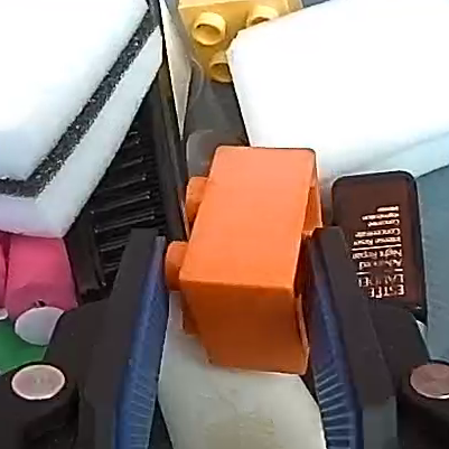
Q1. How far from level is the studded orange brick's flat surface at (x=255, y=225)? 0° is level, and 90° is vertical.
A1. 12°

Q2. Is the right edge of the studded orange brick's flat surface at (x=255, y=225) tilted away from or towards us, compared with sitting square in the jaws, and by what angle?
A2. towards by 4°

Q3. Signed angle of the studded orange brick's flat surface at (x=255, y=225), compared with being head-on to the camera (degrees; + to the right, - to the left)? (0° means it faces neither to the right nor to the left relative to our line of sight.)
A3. -3

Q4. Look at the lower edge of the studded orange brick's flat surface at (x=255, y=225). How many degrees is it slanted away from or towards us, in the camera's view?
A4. towards by 32°

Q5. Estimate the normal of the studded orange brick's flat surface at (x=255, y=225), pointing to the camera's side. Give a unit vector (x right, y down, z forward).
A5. x=-0.08, y=-0.53, z=-0.85

